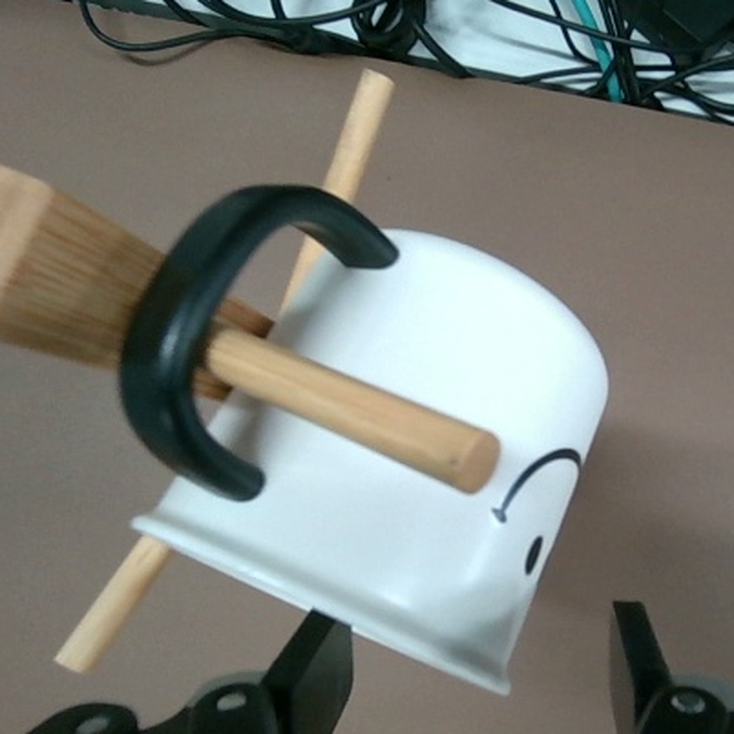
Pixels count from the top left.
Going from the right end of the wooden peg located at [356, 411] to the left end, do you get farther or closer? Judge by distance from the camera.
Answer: farther
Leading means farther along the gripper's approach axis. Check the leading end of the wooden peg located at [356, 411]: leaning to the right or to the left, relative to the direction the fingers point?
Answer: to the left
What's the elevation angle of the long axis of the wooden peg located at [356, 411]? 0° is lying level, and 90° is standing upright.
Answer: 24°
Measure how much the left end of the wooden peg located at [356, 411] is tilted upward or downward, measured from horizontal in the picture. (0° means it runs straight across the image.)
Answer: 24° upward
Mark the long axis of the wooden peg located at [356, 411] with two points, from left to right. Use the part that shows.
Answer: [208, 346] and [494, 471]
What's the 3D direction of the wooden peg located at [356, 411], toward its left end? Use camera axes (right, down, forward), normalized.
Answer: (-0.71, -0.28, 0.64)
